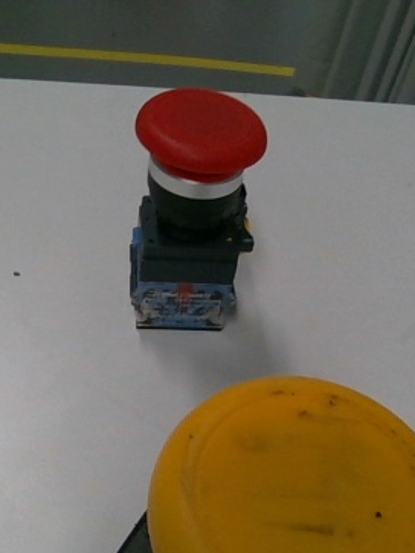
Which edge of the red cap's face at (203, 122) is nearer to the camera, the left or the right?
the left edge

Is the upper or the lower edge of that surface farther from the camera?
the upper edge

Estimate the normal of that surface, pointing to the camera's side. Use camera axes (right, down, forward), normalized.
(0.17, -0.66, -0.73)

